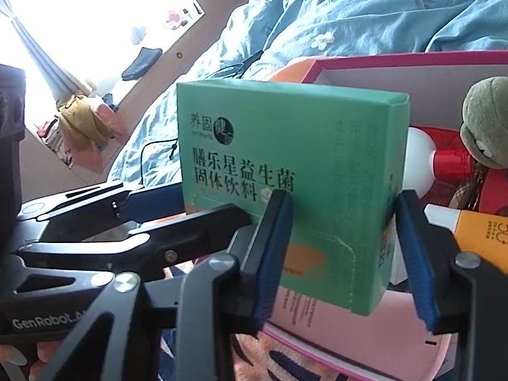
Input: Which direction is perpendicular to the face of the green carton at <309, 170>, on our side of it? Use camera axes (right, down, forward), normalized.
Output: x=-0.61, y=0.33, z=-0.72
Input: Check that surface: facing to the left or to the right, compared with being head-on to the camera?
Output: Left.
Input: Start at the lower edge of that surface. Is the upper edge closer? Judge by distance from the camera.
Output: Yes.
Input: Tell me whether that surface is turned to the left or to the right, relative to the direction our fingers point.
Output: Left.
